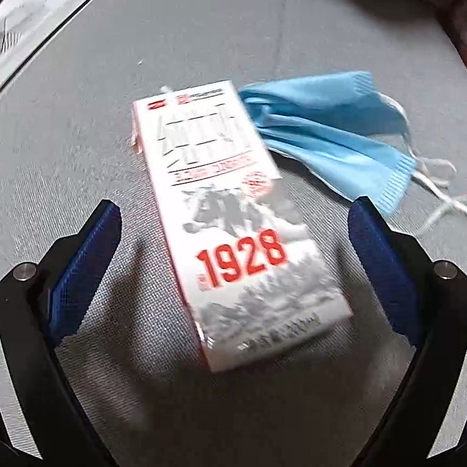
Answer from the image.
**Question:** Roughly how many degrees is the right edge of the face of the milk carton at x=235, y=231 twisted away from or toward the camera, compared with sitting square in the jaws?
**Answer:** 2° away from the camera.

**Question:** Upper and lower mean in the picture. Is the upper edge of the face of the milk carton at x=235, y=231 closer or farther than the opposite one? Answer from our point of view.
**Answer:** Farther.

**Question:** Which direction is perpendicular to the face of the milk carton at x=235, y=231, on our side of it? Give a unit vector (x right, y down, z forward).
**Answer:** [0.05, -0.39, -0.92]

